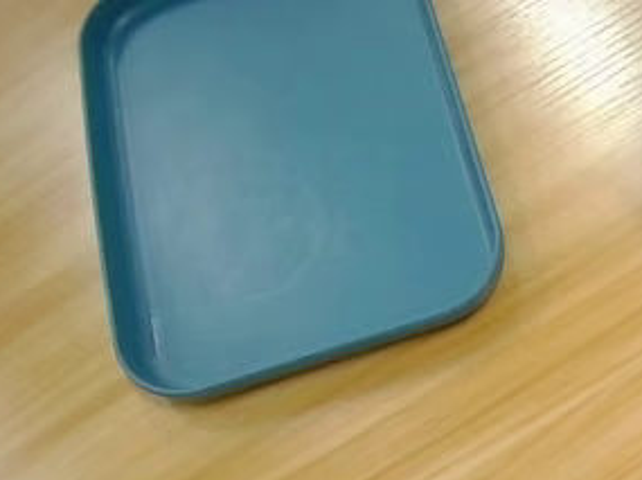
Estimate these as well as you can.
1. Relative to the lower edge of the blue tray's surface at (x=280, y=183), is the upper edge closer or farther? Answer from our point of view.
Farther.
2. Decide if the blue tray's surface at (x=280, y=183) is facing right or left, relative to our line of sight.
Left.
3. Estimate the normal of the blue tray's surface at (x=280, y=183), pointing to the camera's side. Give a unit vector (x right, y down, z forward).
[-0.47, -0.55, -0.69]
